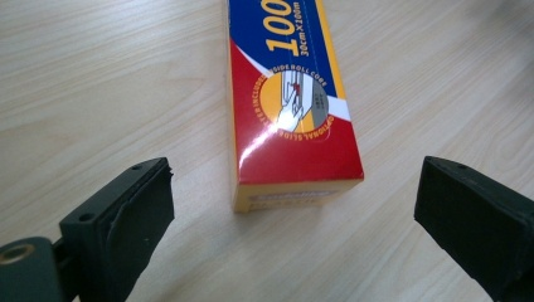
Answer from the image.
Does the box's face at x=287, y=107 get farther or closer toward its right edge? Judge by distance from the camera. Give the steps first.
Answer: Normal (right, down, forward): (0.17, -0.39, -0.90)
Result: Farther.
